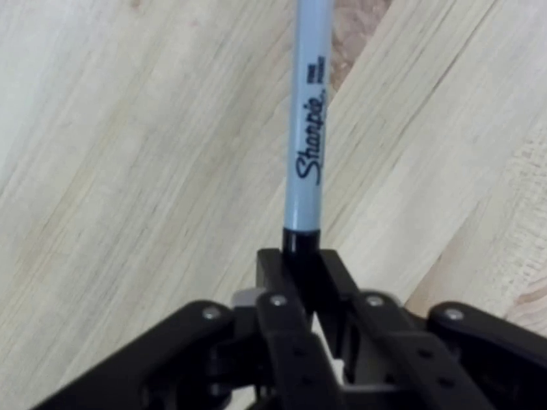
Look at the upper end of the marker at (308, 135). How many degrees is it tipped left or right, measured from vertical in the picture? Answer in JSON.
{"direction": "right", "degrees": 5}
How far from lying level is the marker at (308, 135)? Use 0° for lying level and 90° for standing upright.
2 degrees
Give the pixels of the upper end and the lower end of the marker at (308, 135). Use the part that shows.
(319, 0) and (298, 256)
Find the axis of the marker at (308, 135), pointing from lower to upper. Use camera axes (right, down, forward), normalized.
[0.07, -1.00, -0.07]
